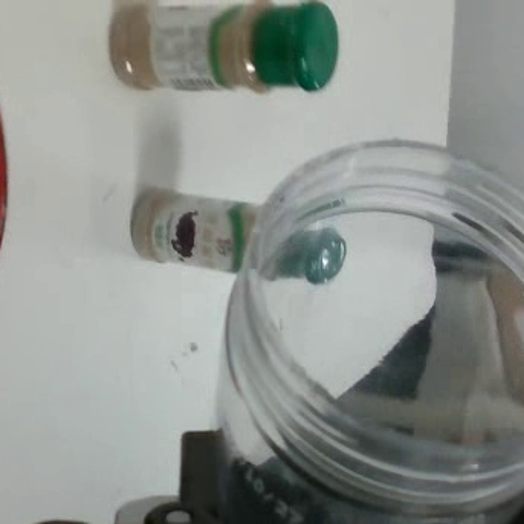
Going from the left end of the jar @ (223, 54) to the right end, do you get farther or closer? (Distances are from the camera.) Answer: Closer
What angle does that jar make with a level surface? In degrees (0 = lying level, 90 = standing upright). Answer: 89°
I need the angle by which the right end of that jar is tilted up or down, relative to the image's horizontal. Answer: Up by 1°
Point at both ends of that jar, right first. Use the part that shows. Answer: (337, 52) and (109, 55)
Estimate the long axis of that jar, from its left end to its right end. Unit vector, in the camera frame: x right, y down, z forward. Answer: [0.87, 0.11, -0.49]
